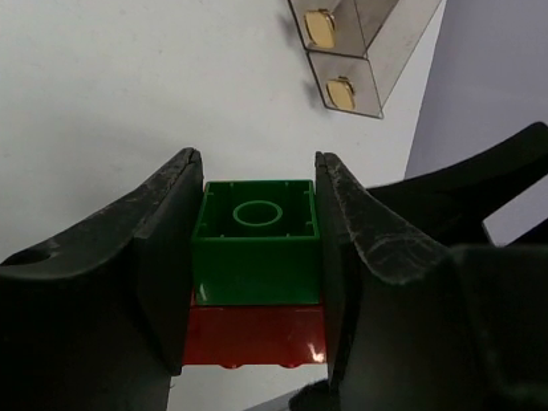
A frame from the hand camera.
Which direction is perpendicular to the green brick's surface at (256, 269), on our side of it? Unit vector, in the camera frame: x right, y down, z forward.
[-0.02, 0.43, -0.90]
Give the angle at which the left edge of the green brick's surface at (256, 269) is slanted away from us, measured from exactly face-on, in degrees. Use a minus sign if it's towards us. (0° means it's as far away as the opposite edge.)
3
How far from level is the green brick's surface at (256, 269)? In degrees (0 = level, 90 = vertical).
55°
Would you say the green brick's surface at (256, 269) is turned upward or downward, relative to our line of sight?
down
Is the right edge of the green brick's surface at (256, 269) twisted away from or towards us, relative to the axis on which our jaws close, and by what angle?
0°
